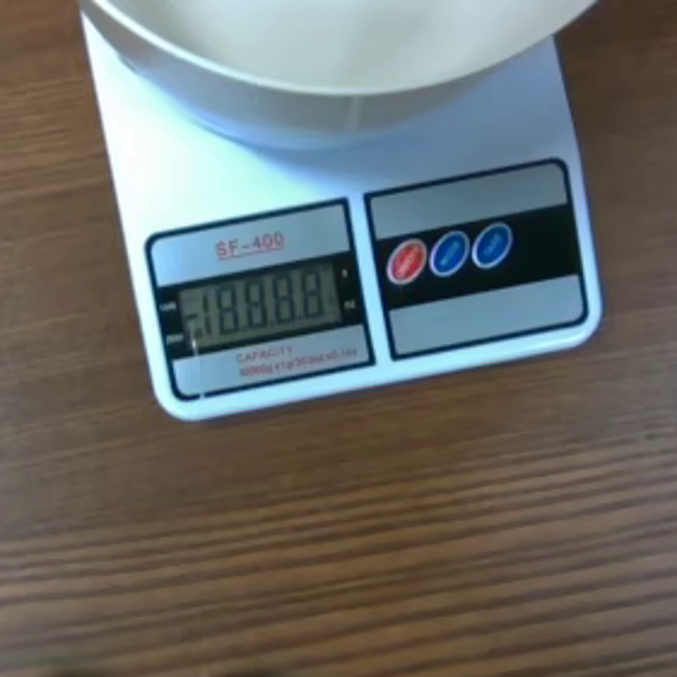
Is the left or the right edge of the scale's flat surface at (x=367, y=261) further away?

Right.

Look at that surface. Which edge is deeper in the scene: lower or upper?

Upper.

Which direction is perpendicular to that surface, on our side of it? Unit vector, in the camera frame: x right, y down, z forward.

[0.19, -0.08, -0.98]

